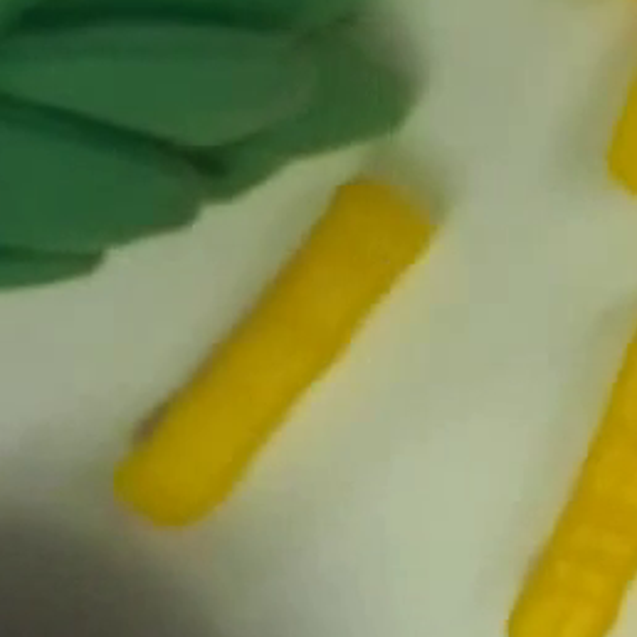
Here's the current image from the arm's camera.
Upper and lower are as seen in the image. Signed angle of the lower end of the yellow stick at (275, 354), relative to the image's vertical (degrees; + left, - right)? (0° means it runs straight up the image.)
38

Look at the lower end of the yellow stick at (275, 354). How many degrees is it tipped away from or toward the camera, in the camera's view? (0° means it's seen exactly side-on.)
21° away from the camera

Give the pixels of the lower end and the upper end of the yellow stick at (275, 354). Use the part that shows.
(146, 518) and (402, 194)

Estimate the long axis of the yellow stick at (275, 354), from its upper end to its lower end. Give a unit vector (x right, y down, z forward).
x=-0.58, y=0.75, z=0.32

